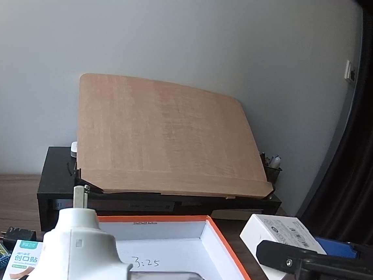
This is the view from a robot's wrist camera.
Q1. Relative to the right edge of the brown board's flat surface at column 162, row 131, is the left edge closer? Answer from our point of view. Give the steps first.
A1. Normal (right, down, forward): x=0.41, y=-0.55, z=-0.72
Result: yes

